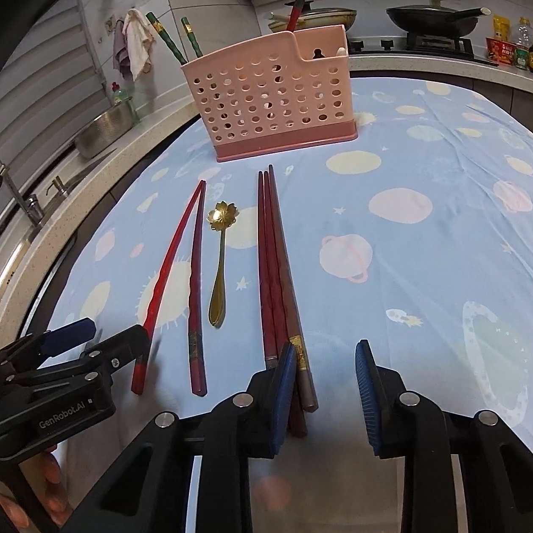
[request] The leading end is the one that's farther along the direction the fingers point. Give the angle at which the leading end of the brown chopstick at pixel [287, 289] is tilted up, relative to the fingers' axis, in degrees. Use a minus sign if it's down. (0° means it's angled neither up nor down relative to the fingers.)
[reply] 38
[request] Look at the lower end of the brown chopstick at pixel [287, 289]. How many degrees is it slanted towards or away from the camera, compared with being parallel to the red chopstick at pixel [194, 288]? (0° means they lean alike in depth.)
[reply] Away from the camera by 1°.
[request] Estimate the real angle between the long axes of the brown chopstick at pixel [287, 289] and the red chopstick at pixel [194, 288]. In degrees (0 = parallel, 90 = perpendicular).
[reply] 5°.
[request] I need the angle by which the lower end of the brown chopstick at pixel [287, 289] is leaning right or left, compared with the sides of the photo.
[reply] Right by 10°.
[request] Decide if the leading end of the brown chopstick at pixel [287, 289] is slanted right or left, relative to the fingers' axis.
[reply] Left.
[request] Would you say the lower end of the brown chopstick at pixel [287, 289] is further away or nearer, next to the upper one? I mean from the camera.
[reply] Nearer.
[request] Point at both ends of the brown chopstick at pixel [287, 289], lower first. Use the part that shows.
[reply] [311, 412] and [269, 164]
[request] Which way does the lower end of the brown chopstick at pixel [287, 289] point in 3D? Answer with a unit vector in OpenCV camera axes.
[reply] [0.08, 0.73, -0.68]
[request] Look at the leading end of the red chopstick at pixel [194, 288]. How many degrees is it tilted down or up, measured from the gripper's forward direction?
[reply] Up by 36°.
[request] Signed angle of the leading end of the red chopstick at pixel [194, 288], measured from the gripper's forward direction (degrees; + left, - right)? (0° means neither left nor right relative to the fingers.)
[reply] 22
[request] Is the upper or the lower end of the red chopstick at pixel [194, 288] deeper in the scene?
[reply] The upper end.
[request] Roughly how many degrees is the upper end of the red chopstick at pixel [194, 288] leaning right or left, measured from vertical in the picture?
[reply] Right by 1°.
